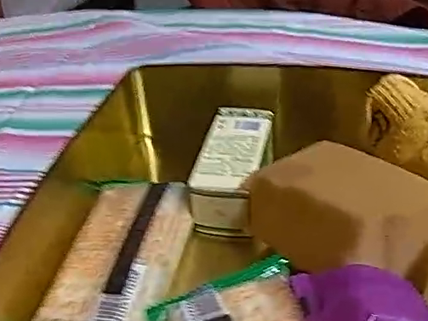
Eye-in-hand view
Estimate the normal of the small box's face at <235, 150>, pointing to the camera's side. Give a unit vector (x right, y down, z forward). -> [-0.07, -0.80, -0.60]
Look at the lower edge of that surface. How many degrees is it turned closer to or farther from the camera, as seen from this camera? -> 54 degrees closer to the camera
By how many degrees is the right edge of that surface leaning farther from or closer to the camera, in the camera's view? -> 4 degrees closer to the camera
